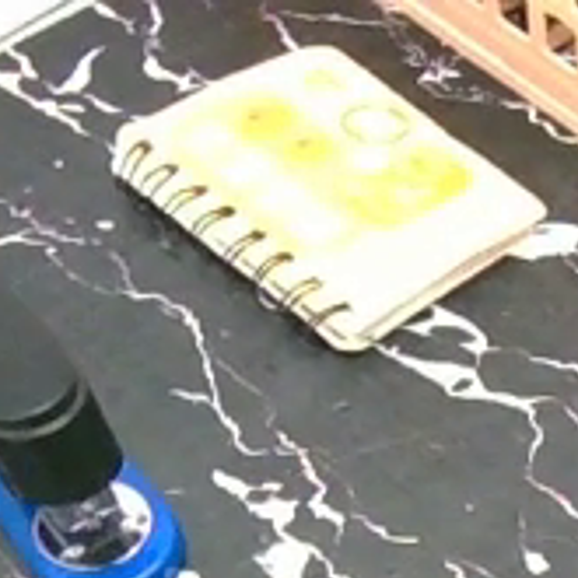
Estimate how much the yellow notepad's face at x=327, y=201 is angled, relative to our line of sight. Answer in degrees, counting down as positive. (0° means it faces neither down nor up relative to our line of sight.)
-50
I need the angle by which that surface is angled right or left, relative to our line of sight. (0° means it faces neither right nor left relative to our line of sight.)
left by 9°
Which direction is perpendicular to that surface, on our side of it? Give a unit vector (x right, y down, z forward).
[-0.13, -0.72, -0.68]
